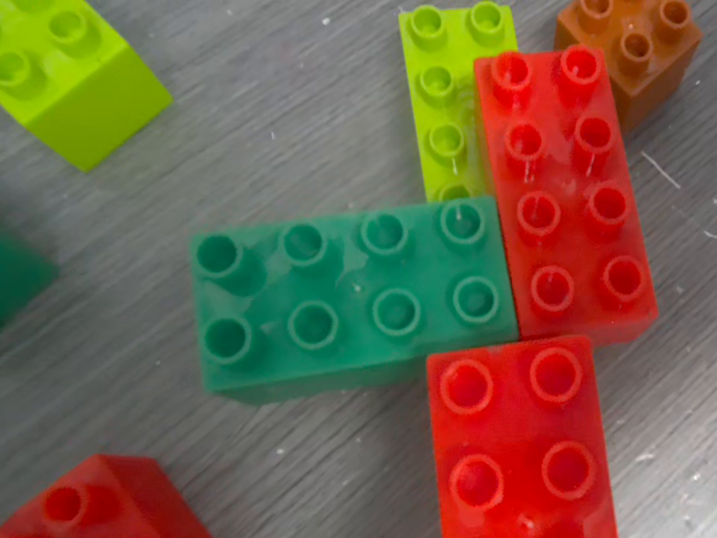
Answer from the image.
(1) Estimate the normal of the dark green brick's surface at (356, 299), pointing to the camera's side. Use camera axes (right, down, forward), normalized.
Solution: x=-0.28, y=-0.40, z=-0.87
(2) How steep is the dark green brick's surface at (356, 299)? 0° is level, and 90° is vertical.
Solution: 4°.
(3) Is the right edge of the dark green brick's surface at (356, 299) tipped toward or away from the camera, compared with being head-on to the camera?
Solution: Toward.
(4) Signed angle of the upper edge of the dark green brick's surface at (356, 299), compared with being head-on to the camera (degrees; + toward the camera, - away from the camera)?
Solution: -22
